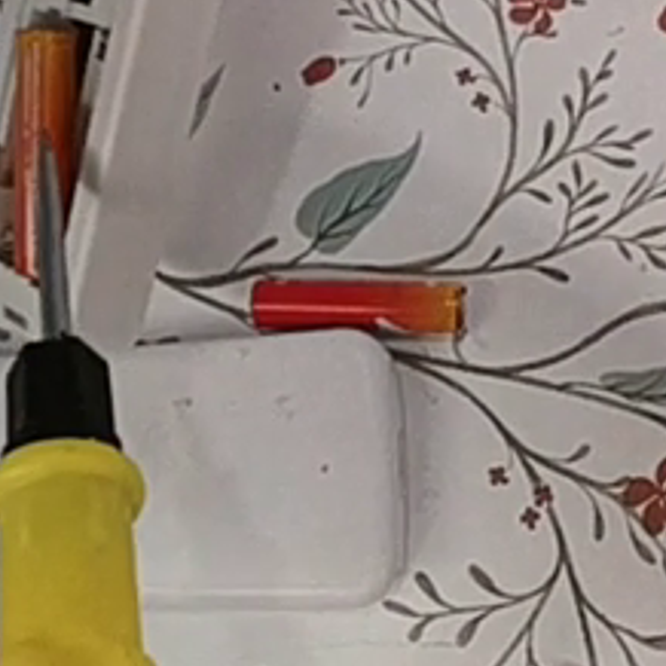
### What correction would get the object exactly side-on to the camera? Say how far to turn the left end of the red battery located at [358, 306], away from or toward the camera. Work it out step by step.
Ends: left [251, 302]; right [465, 310]
Axis, right to left (right, down, forward): [-0.98, -0.05, 0.21]
Result: turn it toward the camera by 11 degrees

